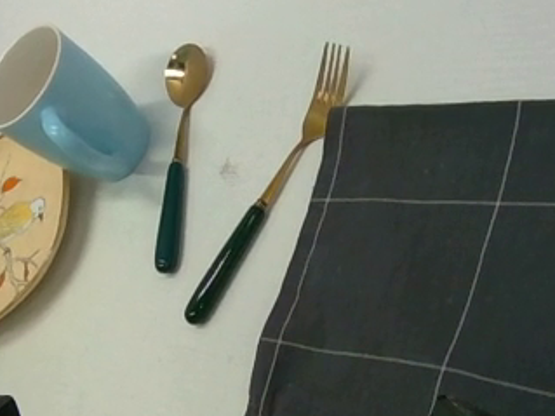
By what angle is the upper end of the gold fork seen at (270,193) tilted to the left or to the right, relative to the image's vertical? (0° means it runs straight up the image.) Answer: To the right by 31 degrees
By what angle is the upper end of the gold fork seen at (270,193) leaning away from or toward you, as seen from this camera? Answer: Away from me by 12 degrees
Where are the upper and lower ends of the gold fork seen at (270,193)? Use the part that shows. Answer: (355,53) and (191,323)
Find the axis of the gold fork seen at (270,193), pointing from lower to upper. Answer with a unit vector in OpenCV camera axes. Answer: (0.51, -0.84, 0.19)
